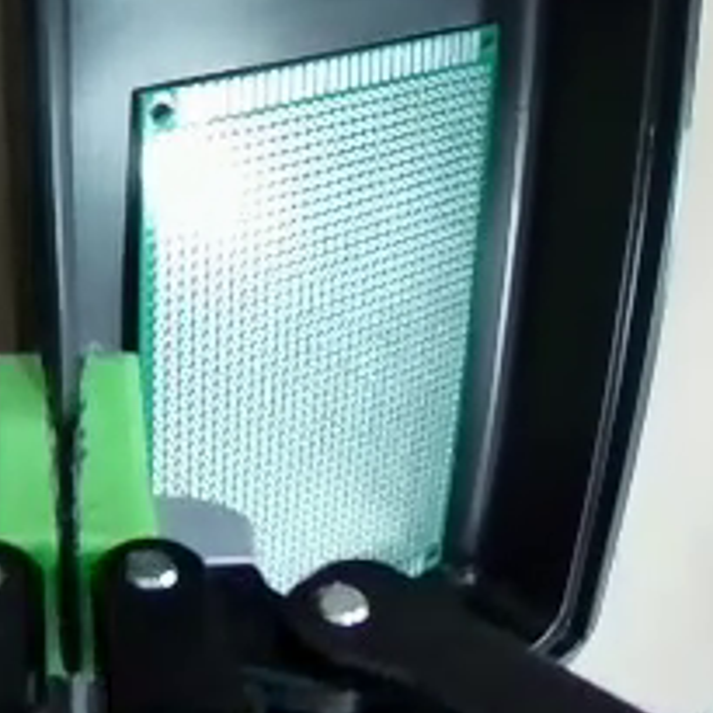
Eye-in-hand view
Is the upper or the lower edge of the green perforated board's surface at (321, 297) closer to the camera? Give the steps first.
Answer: Normal (right, down, forward): (0.65, 0.43, -0.63)
Result: The upper edge.
